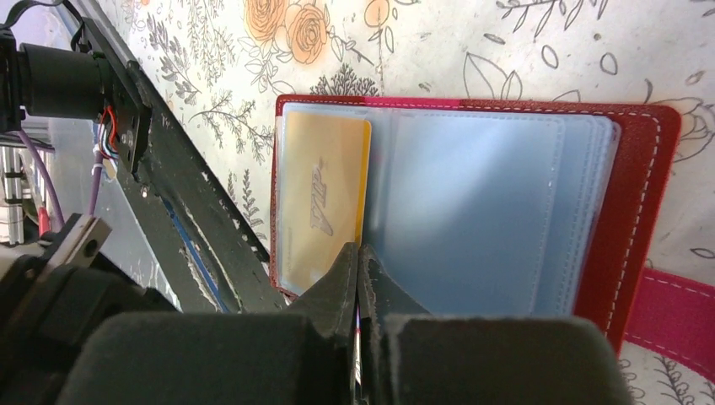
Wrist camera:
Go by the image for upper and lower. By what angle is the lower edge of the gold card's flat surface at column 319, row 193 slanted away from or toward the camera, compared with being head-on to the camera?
Away by 10 degrees.
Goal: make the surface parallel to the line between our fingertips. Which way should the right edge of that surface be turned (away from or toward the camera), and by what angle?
Turn it away from the camera by 39 degrees.
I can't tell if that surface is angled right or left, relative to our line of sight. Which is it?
Left.
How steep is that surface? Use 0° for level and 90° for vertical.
3 degrees.
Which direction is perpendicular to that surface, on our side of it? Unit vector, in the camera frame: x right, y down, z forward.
[-0.65, 0.13, -0.75]
